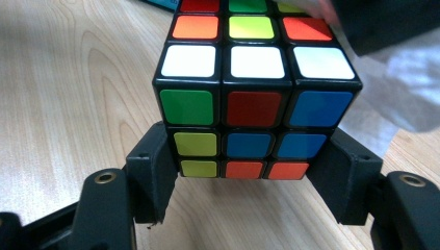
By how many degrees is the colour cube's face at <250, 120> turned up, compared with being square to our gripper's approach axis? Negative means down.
-31

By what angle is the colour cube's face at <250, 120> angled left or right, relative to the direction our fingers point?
1 degree left

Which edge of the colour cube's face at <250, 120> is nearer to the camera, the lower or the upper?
upper

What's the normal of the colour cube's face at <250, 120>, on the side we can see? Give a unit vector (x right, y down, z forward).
[-0.01, 0.76, -0.65]

